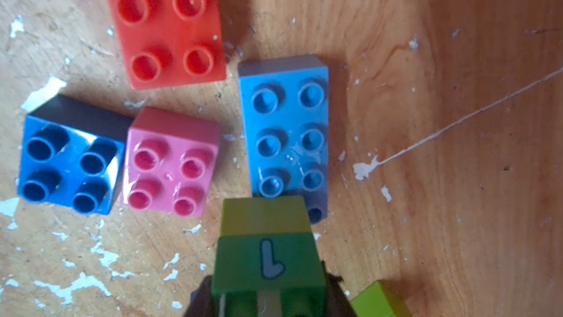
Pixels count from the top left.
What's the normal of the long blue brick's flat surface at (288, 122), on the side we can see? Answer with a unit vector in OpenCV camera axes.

(0.17, 0.44, -0.88)

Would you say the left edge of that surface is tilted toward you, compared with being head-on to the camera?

Yep

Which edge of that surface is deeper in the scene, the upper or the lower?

Lower

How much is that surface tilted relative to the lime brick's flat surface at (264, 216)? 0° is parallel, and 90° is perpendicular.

86 degrees

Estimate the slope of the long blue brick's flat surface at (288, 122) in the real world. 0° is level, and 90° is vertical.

3 degrees

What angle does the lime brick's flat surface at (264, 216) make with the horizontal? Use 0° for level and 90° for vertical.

90 degrees

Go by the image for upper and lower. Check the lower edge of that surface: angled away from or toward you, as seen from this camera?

Toward

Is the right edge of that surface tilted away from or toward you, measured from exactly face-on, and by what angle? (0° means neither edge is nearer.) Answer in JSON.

{"direction": "toward", "degrees": 3}

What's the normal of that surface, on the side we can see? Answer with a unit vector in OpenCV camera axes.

(0.00, -0.86, -0.51)

